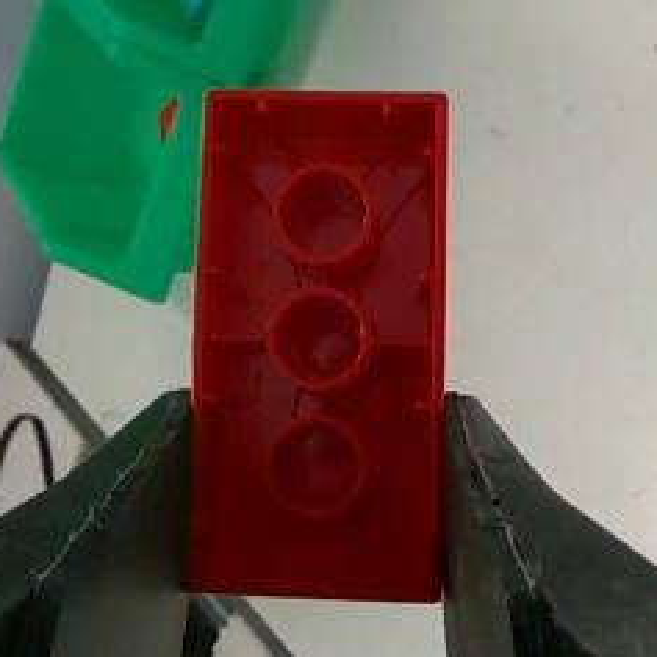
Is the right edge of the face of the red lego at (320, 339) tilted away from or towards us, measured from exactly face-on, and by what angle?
5 degrees towards us
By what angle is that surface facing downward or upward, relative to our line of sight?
7 degrees upward
